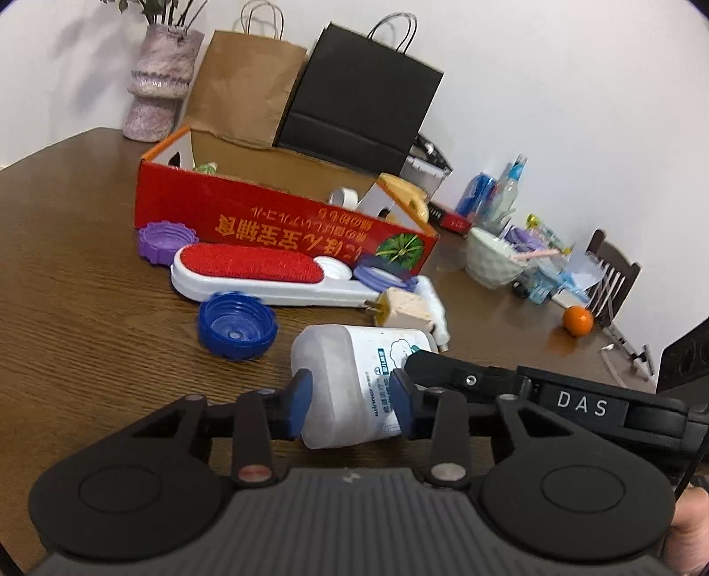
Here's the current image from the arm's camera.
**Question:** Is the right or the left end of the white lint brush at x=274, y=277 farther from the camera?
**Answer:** The right end.

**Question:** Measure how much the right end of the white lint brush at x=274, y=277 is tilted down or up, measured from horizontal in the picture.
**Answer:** 8° down.

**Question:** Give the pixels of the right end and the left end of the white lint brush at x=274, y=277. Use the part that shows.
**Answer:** x=379, y=291 and x=171, y=263

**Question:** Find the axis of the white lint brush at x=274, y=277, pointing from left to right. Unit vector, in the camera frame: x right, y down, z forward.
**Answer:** (0.78, 0.11, 0.62)

